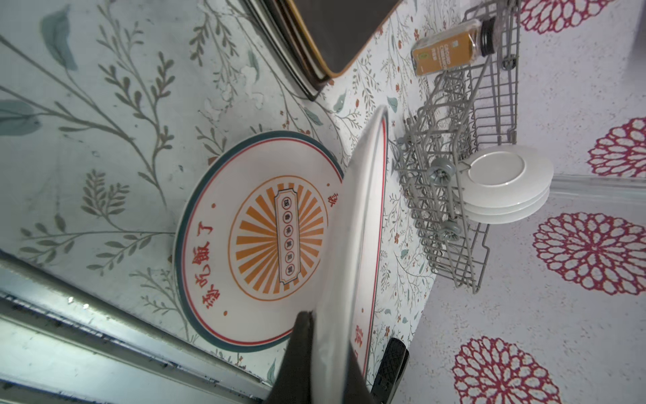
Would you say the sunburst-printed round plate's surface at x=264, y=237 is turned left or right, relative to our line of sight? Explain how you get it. Normal (right, down, forward): [0.71, 0.18, -0.68]
Result: Right.
